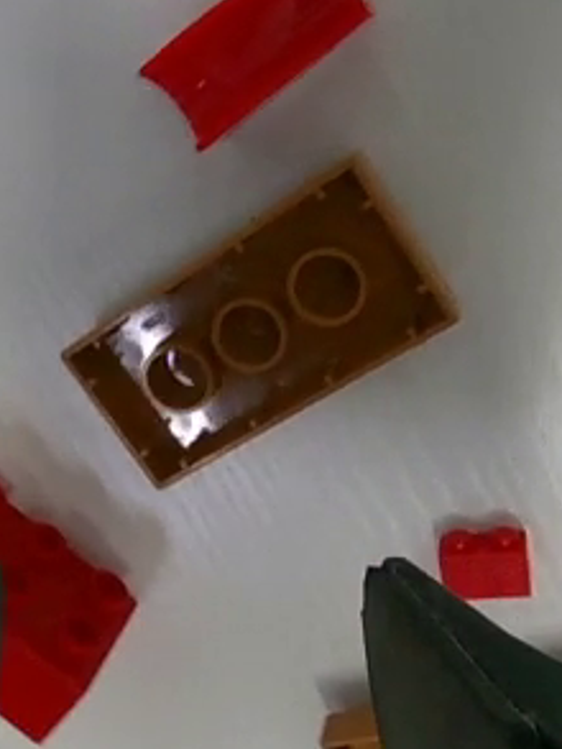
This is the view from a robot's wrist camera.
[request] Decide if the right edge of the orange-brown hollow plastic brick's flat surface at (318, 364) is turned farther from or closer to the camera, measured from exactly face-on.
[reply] closer
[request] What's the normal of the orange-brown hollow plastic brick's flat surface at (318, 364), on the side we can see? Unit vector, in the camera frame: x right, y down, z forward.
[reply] (-0.26, 0.27, -0.93)
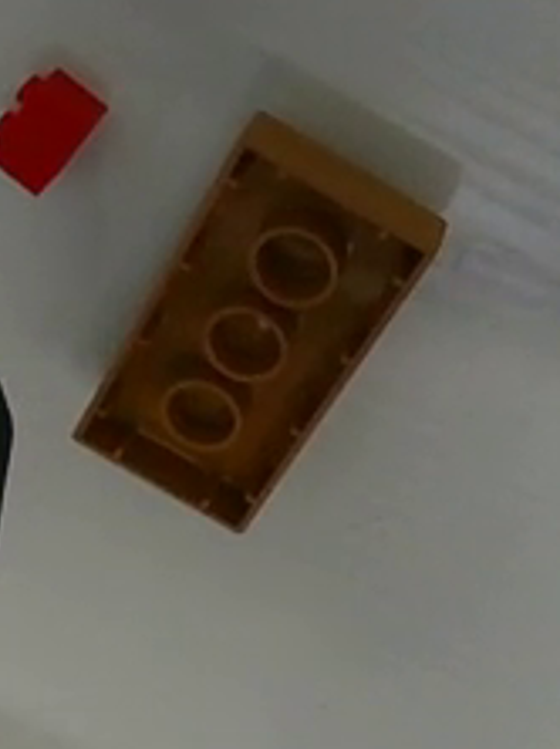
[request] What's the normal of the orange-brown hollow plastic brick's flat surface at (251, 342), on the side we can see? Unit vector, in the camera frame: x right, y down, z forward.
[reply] (-0.30, 0.50, -0.81)
